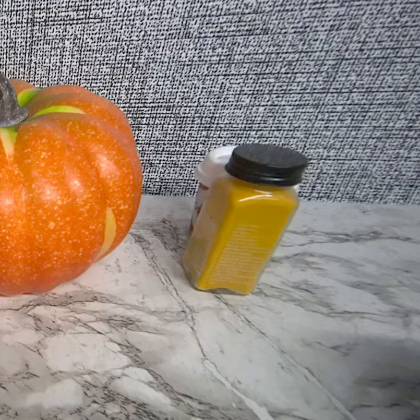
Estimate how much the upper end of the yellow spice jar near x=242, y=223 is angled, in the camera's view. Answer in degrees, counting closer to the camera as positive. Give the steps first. Ends: upper x=275, y=145; lower x=212, y=294
Axis, lower to upper (right, down, forward): (0.25, -0.88, -0.39)
Result: 25
